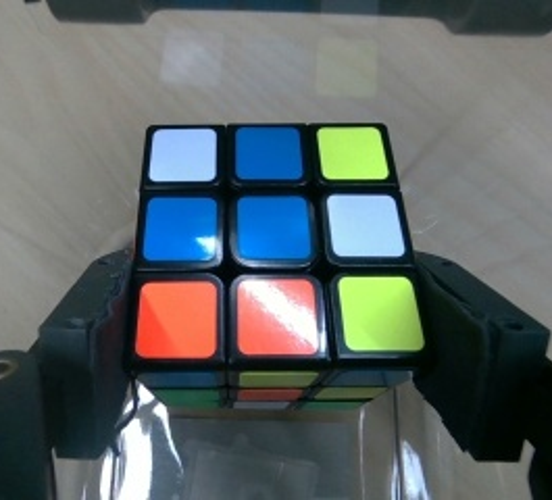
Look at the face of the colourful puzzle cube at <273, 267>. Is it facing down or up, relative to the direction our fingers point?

Up.

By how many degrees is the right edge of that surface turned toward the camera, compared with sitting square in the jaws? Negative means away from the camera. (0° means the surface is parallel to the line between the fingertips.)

1

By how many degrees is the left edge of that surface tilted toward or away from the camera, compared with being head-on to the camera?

5 deg toward.

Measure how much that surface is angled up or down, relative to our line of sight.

23 deg up.

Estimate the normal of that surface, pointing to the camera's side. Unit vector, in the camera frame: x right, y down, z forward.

(0.08, -0.43, -0.90)

